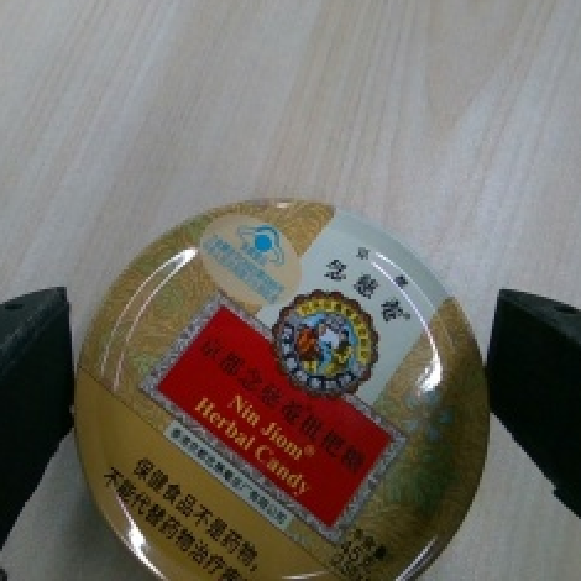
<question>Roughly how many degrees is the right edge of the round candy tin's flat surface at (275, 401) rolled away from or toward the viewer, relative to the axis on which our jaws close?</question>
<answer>away from the viewer by 3 deg</answer>
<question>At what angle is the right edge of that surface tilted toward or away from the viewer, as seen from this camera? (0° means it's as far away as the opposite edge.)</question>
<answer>away from the viewer by 7 deg</answer>
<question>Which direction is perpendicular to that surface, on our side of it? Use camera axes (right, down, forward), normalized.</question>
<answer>x=0.15, y=-0.20, z=-0.97</answer>
